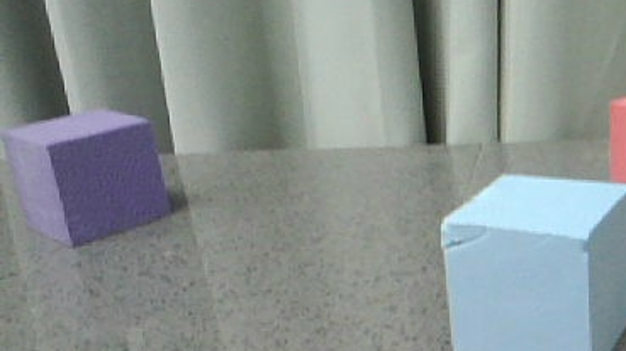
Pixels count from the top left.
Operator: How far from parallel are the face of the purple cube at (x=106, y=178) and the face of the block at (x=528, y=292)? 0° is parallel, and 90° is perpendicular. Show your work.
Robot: Normal (right, down, forward): x=0.62, y=0.13, z=-0.78
Other normal: x=-0.58, y=0.29, z=-0.76
Result: 74°
